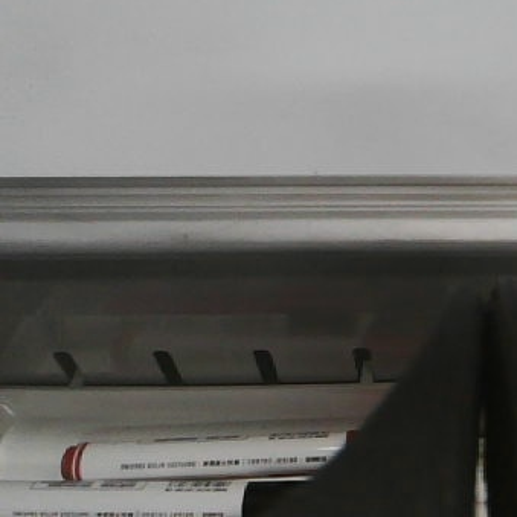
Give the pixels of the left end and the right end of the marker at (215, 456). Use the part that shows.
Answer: (61, 460) and (354, 452)
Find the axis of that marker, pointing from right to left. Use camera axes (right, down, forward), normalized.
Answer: [-0.97, -0.01, 0.24]
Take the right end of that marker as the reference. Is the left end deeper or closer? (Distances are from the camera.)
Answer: Deeper
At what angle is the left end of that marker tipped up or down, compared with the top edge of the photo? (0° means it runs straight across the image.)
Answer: Down by 2 degrees
